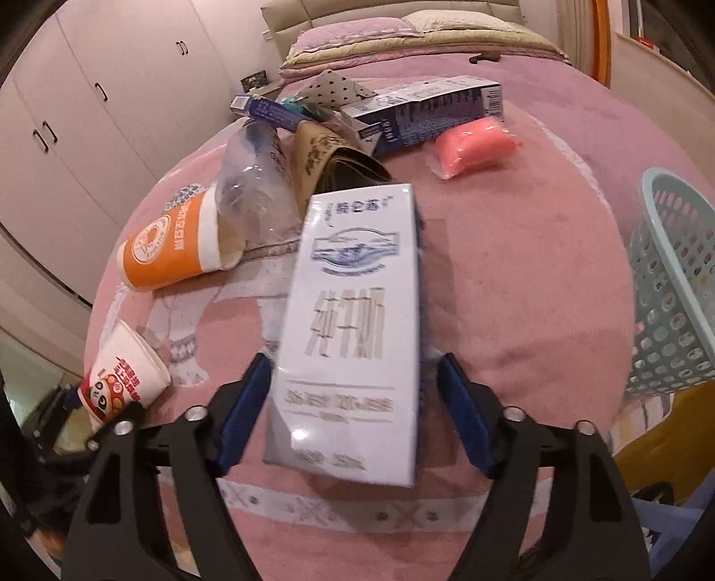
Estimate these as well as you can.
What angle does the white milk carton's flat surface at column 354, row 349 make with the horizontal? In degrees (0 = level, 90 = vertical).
2°.

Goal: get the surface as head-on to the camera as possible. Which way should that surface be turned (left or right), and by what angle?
Turn it 15° right.

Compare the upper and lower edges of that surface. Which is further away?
Upper.

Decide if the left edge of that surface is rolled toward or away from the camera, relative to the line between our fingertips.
Away.

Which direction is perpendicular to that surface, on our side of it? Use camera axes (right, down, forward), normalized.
[-0.24, -0.44, -0.86]

